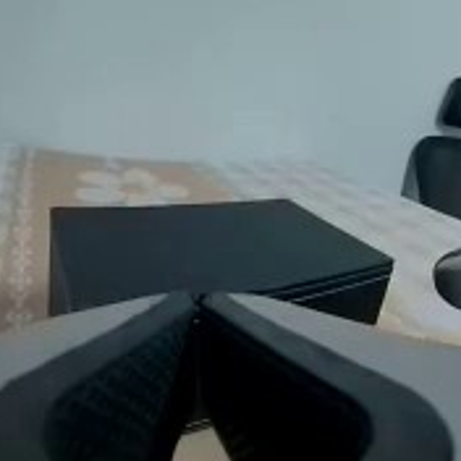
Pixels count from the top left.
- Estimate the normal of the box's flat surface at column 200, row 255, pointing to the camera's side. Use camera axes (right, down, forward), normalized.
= [0.16, -0.89, -0.42]
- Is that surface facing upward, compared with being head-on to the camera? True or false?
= true
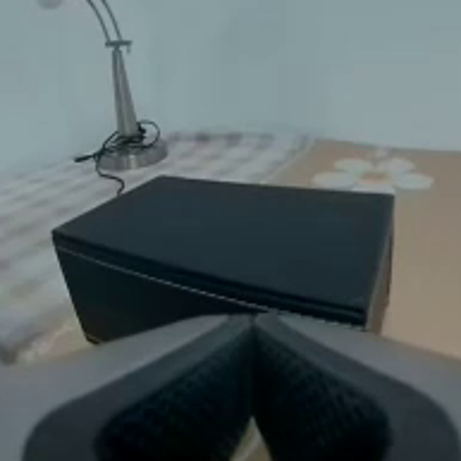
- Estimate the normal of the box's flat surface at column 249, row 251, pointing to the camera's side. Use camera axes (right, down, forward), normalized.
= [-0.11, -0.86, -0.50]
